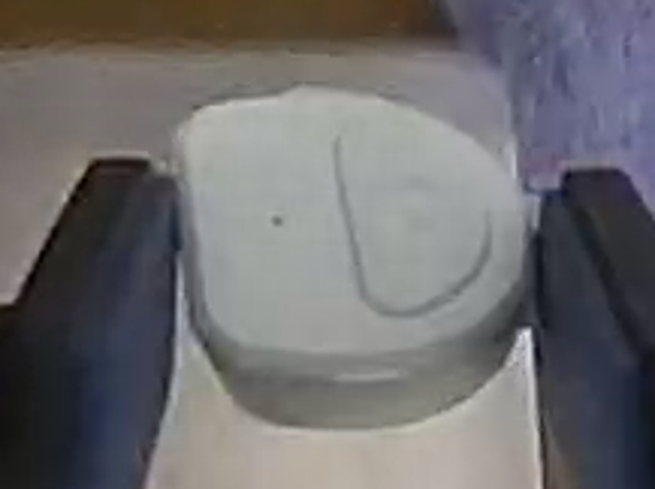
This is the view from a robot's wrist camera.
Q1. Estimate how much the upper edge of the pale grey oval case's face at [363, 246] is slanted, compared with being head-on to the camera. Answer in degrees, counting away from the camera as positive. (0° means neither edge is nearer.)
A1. 46

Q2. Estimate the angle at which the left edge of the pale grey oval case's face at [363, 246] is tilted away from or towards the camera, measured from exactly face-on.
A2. Towards by 1 degree.

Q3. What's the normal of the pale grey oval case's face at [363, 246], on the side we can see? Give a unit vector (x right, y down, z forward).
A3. (0.00, -0.71, -0.70)

